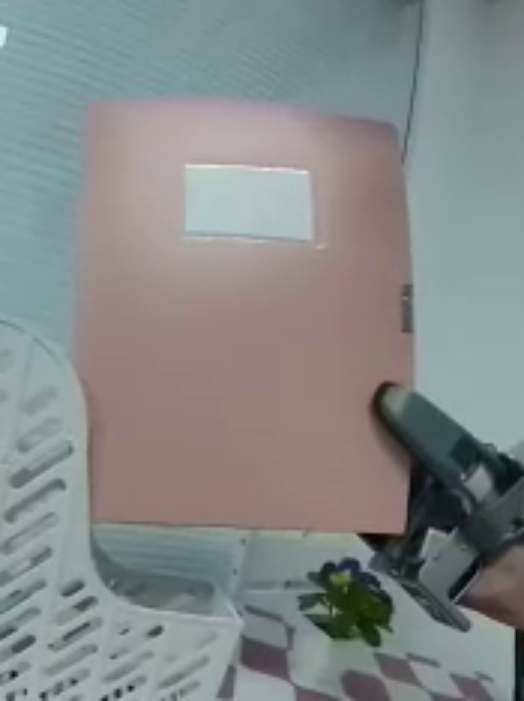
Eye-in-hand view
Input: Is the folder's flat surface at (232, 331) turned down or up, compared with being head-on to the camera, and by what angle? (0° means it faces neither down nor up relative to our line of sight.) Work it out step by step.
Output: Normal (right, down, forward): x=0.24, y=-0.21, z=-0.95
Result: 15 deg up
